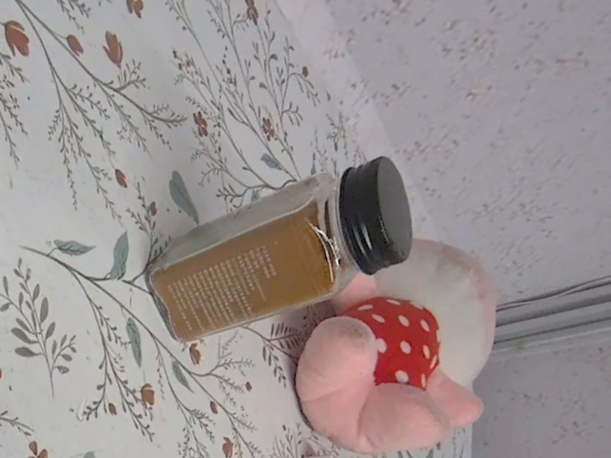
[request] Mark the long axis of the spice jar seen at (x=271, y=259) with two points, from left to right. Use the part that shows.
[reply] (x=157, y=307) and (x=408, y=202)
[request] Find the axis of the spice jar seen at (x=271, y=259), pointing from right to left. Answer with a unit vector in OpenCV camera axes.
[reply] (-0.90, 0.32, 0.29)
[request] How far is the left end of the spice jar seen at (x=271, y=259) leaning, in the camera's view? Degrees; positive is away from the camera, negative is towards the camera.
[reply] 20
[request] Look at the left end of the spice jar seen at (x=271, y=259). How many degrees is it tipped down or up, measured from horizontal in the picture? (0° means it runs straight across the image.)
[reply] 23° down.
